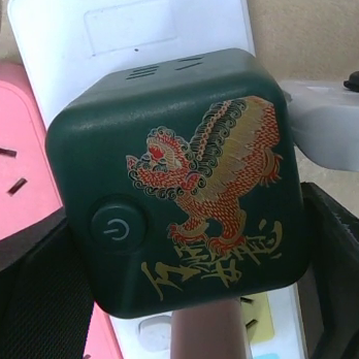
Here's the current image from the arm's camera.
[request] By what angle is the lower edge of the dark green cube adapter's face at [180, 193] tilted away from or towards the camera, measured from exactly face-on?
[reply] 26 degrees away from the camera
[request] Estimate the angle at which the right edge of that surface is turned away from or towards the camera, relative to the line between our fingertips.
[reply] 2 degrees away from the camera
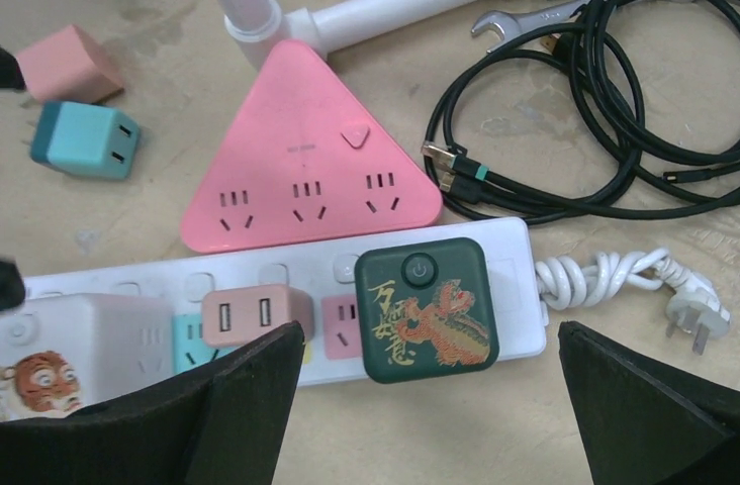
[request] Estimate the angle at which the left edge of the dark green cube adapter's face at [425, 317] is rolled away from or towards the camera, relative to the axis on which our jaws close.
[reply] 1 degree away from the camera
